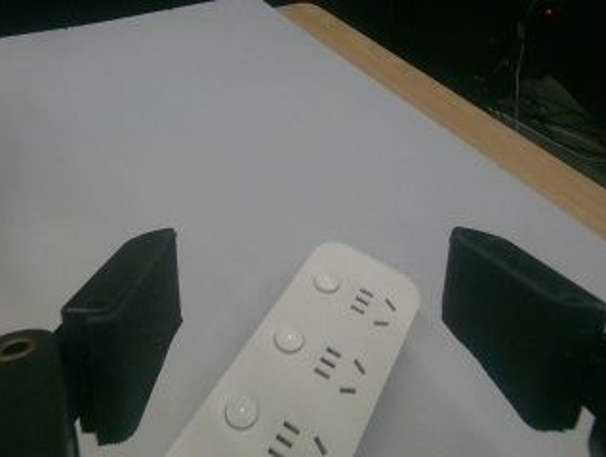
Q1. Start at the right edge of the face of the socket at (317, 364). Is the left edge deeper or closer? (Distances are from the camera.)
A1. Closer.

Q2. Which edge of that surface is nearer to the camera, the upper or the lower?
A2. Lower.

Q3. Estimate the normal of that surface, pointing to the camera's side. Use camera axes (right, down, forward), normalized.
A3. (0.16, -0.65, -0.74)

